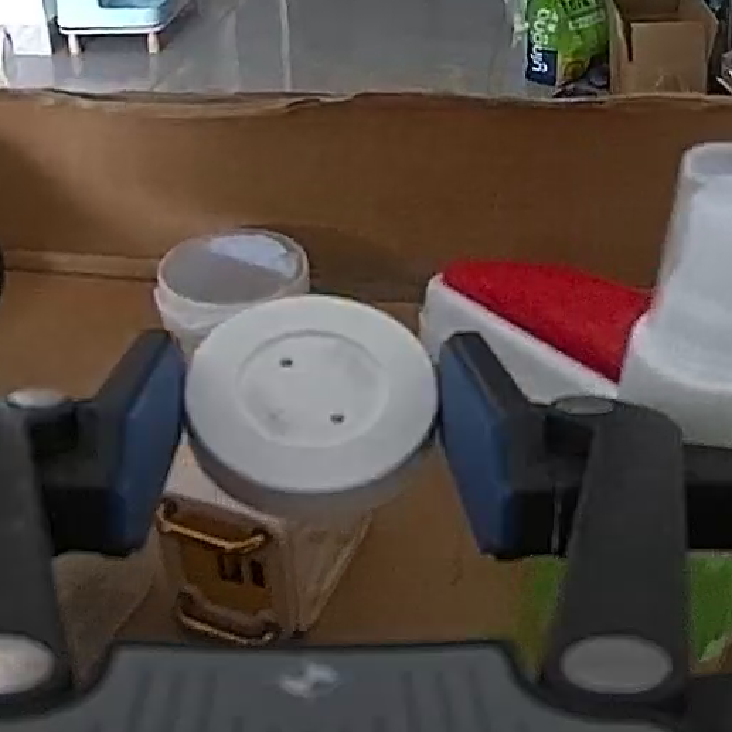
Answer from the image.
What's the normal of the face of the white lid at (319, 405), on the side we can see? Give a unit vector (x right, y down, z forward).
(0.00, -0.62, -0.78)
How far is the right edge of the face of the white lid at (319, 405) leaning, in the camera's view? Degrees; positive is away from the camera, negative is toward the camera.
-2
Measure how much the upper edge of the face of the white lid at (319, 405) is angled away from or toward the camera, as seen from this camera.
36° away from the camera
